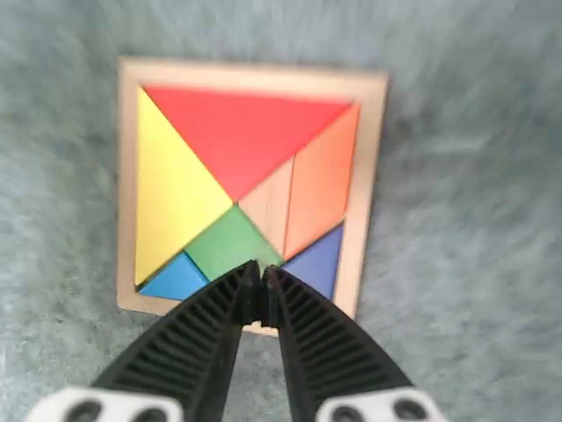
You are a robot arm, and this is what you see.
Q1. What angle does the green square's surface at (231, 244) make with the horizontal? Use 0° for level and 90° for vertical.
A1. 1 deg

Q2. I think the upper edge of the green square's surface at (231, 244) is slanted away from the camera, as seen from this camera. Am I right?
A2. No

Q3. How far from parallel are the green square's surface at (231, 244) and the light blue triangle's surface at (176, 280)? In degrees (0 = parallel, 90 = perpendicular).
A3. 2 deg

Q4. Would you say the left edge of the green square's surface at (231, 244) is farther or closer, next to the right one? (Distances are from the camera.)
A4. Farther

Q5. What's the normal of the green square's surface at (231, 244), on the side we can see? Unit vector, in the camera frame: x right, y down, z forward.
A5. x=-0.23, y=0.18, z=-0.95

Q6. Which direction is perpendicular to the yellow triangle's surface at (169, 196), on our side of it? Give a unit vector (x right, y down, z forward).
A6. x=-0.23, y=0.18, z=-0.96

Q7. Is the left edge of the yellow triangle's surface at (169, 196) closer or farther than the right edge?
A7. Farther

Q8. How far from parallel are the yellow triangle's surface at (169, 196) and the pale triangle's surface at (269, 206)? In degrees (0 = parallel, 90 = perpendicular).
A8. 0 deg

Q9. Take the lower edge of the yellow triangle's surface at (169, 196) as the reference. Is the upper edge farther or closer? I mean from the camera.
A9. Closer

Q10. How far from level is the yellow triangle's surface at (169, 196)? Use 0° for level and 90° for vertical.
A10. 0 deg

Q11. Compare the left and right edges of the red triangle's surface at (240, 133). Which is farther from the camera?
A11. Left

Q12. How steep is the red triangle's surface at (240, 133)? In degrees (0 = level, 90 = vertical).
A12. 1 deg

